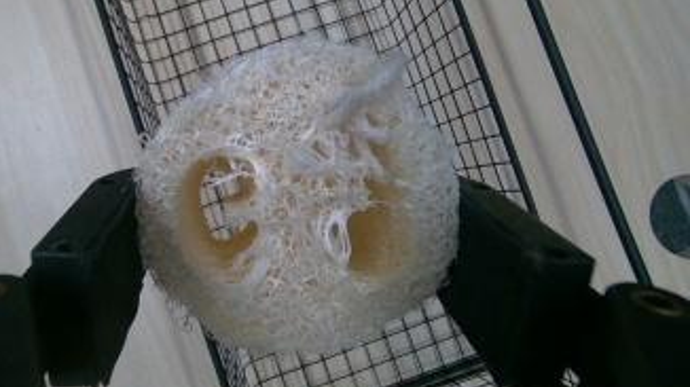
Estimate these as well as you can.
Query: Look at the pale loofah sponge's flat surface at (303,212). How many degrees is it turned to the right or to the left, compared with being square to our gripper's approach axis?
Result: Left by 4°
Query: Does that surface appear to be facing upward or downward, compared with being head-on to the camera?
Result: Down
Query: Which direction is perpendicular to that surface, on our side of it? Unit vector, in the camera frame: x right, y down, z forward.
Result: [0.16, 0.19, -0.97]
